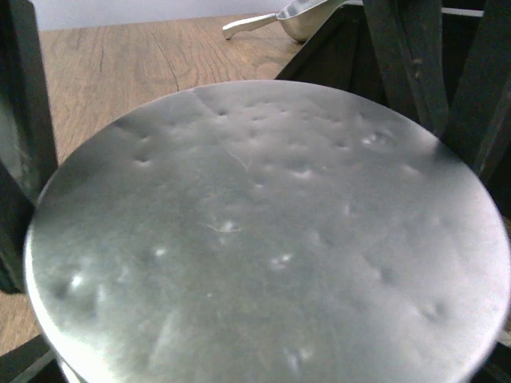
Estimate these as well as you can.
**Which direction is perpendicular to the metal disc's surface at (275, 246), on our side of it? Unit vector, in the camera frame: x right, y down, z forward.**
x=-0.01, y=-0.72, z=-0.70

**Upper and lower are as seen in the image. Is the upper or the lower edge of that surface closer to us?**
lower

